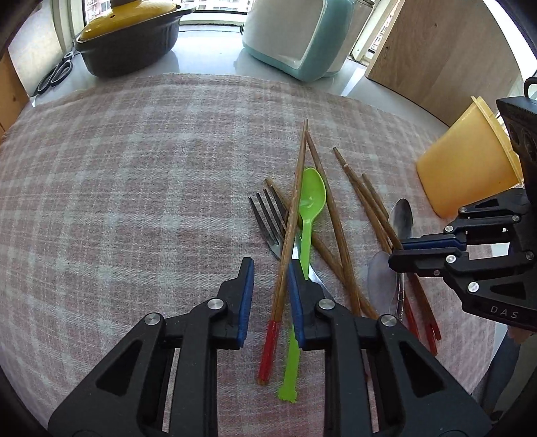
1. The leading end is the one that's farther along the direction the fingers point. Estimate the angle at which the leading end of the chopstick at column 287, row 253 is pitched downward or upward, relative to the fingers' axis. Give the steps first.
Ends: upper column 305, row 118; lower column 262, row 384
Axis, lower to upper (right, down, forward): x=0.18, y=-0.89, z=0.42
Fingers: x=-0.01, y=-0.29, z=0.96
Result: 48 degrees up
